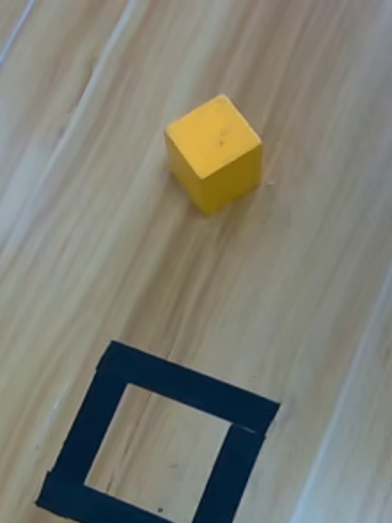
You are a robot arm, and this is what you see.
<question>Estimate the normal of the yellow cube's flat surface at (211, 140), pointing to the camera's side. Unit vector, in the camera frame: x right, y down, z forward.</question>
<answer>(-0.09, -0.47, -0.88)</answer>
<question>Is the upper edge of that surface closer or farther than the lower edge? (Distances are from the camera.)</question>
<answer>farther</answer>
